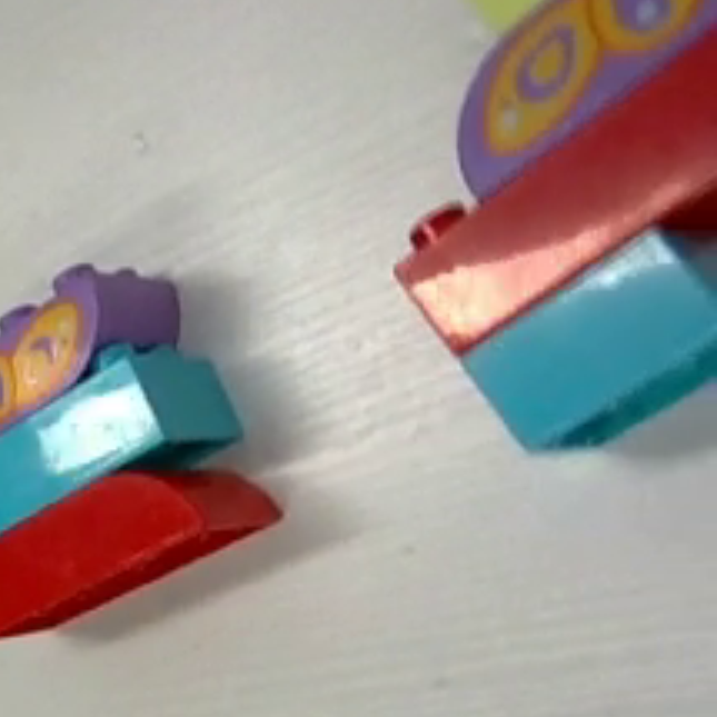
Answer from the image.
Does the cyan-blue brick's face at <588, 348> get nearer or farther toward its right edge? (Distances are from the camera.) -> Nearer.
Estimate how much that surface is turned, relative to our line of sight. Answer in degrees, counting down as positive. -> 1
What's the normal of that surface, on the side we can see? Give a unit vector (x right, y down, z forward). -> x=-0.38, y=0.01, z=-0.92
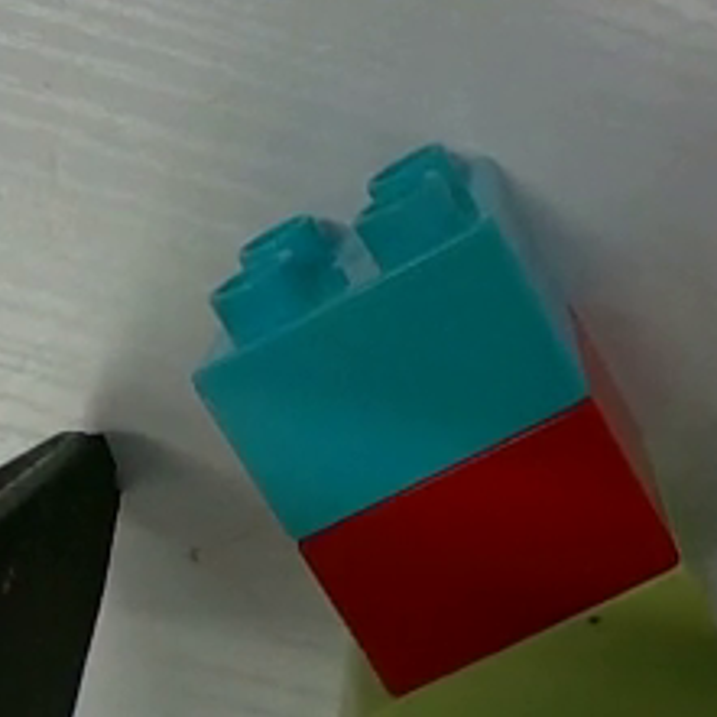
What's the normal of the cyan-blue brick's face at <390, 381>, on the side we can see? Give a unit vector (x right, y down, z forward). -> x=-0.08, y=0.32, z=-0.95
